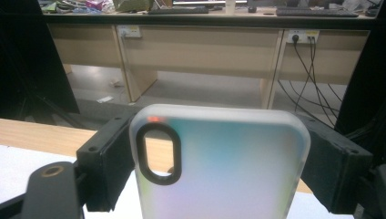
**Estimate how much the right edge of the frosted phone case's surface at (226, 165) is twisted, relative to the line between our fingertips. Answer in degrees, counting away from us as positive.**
-4

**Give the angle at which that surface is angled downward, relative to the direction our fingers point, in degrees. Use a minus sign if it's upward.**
4

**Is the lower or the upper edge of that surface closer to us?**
Upper.

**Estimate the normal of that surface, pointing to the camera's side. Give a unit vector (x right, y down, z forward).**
(-0.07, 0.38, -0.92)

